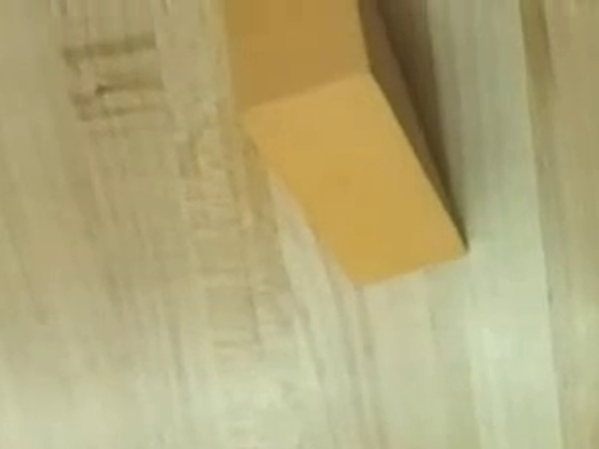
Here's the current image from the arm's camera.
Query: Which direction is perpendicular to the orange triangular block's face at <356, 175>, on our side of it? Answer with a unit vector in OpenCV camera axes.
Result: x=0.08, y=0.69, z=-0.72
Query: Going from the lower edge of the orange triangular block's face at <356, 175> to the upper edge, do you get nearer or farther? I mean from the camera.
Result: Nearer
